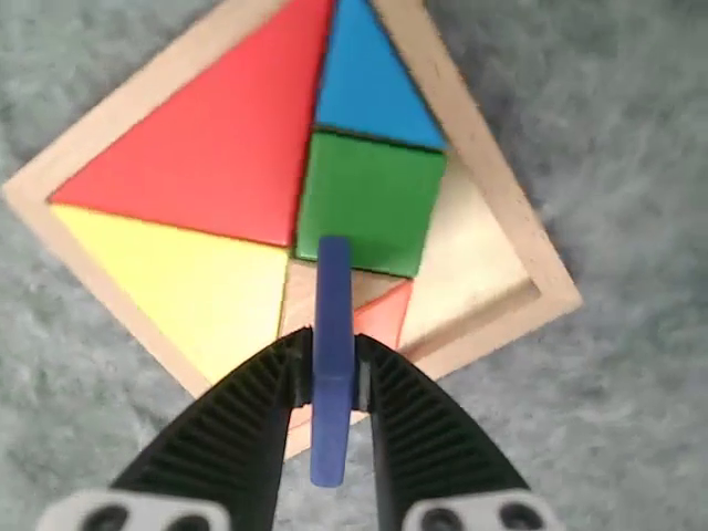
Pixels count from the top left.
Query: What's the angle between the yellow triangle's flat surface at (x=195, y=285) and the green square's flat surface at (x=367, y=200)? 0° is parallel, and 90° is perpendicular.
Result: 4 degrees.
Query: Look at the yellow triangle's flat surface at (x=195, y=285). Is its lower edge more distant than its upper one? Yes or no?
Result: Yes.
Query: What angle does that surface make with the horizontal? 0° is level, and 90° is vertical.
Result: 0 degrees.
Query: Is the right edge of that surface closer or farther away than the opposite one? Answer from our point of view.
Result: Closer.
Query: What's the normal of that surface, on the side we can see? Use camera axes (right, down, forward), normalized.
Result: [-0.11, 0.42, -0.90]
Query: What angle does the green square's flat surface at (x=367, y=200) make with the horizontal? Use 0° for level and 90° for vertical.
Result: 3 degrees.
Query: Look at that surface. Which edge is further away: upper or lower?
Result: Lower.
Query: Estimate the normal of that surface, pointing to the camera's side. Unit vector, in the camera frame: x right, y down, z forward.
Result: [-0.05, 0.40, -0.92]
